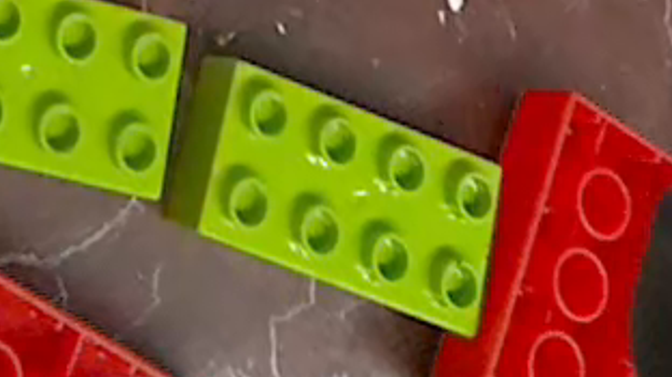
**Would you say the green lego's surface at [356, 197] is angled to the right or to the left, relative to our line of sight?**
Right

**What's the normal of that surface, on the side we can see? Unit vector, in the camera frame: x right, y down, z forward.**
x=0.45, y=0.10, z=-0.89

